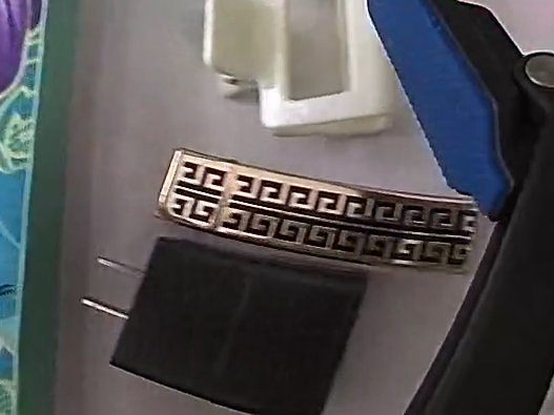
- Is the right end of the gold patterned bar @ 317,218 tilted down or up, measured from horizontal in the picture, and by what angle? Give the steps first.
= Ends: right 473,240; left 164,179
Result: 11 deg down
